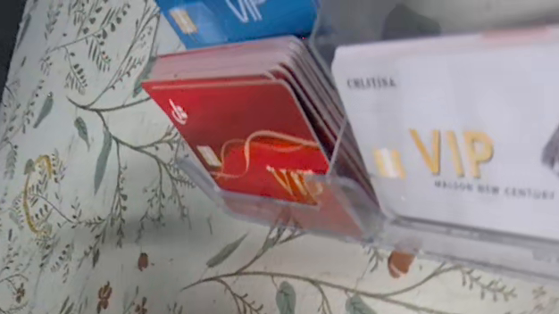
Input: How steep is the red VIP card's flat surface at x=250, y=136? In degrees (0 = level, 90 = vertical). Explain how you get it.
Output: Normal (right, down, forward): (-0.61, 0.67, -0.43)
Up: (-0.69, -0.48, -0.54)
Result: 71 degrees
